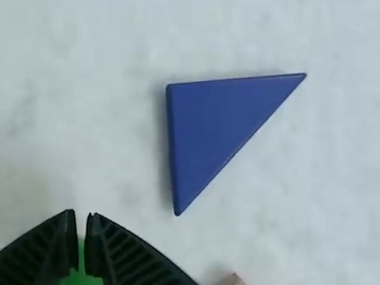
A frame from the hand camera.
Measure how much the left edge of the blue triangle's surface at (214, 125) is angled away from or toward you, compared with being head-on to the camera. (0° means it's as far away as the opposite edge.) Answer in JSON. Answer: {"direction": "toward", "degrees": 12}
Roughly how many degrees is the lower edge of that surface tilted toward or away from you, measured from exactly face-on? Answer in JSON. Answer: {"direction": "toward", "degrees": 3}
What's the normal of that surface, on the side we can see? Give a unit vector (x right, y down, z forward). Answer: x=0.15, y=-0.01, z=-0.99
